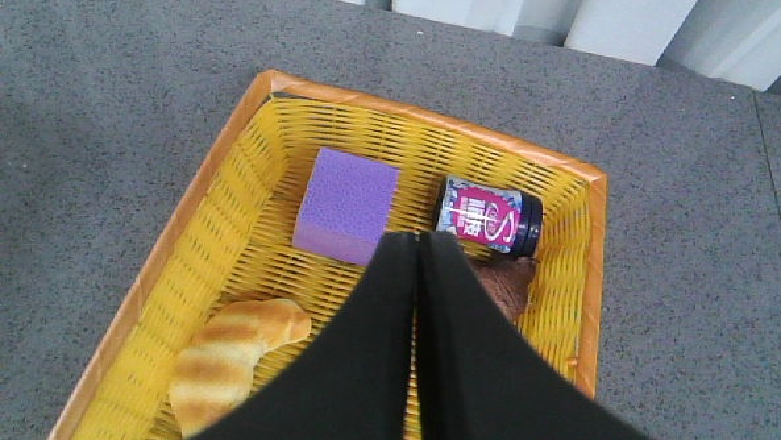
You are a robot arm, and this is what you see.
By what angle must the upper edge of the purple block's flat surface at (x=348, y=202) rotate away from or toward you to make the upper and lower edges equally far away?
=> Turn it 23° toward me
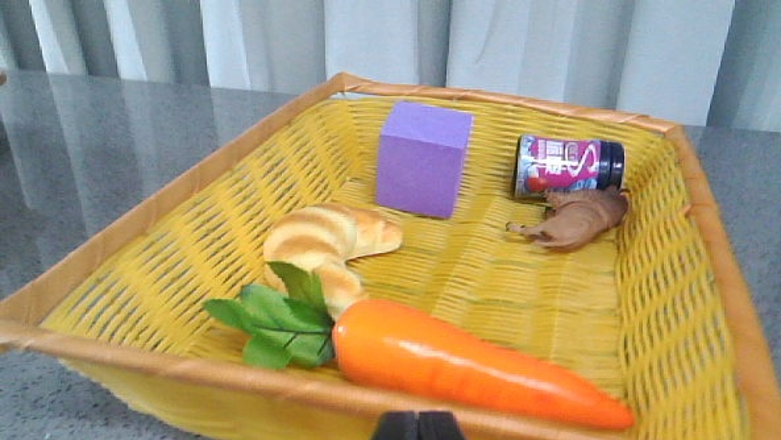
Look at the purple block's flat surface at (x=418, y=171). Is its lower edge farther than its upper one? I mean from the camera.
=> Yes
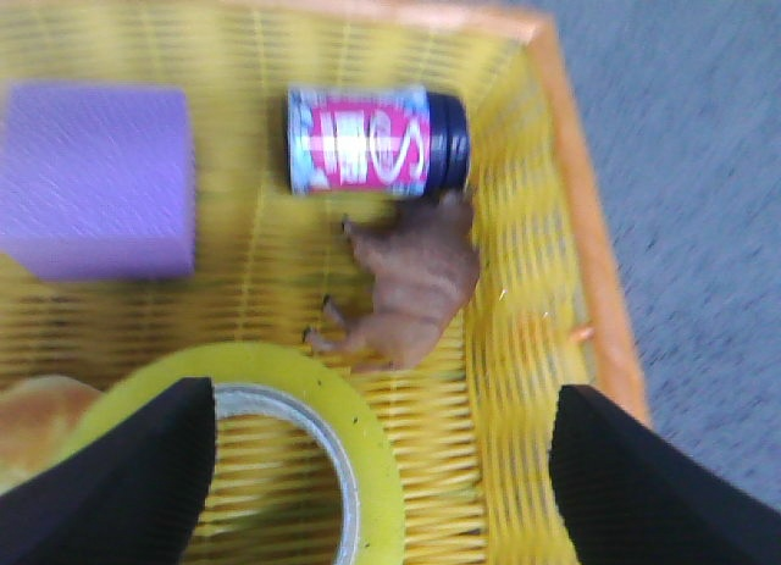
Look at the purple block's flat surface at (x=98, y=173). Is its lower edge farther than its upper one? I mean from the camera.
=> No
